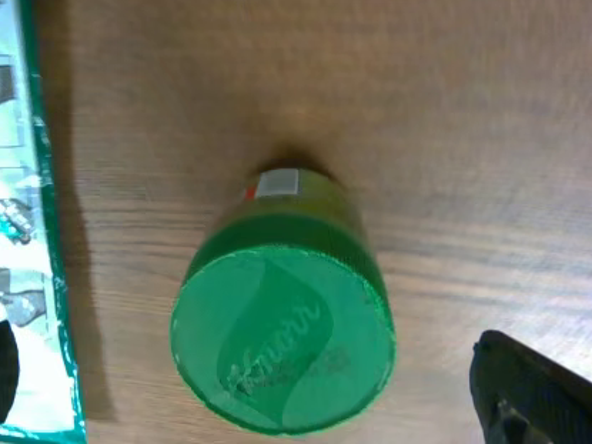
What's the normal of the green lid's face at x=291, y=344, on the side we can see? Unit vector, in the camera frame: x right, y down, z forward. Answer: [-0.04, 0.29, -0.96]
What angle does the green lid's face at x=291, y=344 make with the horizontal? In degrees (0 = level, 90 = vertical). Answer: 4°
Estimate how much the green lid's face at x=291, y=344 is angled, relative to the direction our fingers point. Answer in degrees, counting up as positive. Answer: 12
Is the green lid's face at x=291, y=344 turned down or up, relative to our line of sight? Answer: down
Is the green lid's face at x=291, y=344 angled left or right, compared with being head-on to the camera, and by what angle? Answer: 4° left
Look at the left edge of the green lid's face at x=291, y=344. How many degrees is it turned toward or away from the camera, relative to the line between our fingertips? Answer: 9° away from the camera
